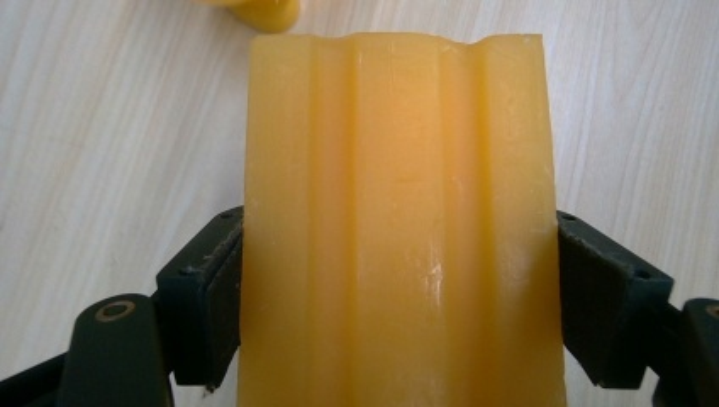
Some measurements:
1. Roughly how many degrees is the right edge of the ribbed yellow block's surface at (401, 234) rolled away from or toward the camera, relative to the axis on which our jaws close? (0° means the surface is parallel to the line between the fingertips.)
0°
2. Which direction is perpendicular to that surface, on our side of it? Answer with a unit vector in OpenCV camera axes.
x=0.00, y=-0.12, z=-0.99
